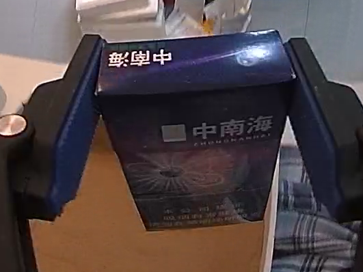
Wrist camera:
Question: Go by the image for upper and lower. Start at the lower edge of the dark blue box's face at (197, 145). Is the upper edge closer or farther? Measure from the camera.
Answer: Closer.

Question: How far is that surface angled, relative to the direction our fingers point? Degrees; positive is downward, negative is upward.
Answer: 14

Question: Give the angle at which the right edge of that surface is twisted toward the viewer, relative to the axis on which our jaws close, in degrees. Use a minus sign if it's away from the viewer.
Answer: -3

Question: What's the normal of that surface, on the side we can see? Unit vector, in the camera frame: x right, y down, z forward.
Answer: [0.04, 0.82, -0.57]

